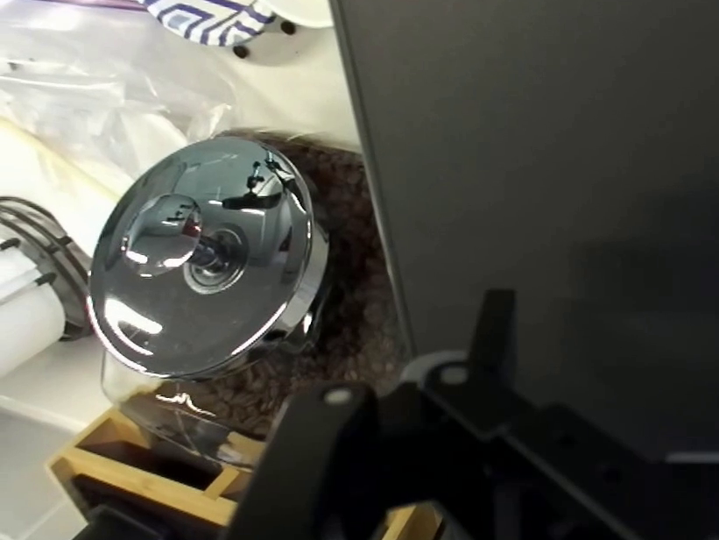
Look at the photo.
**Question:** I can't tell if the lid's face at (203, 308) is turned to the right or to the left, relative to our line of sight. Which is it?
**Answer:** Left.

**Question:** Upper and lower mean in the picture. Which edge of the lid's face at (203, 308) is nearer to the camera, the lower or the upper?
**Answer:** Lower.

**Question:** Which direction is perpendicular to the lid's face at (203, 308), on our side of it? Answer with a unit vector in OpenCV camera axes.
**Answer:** [-0.42, -0.26, -0.87]

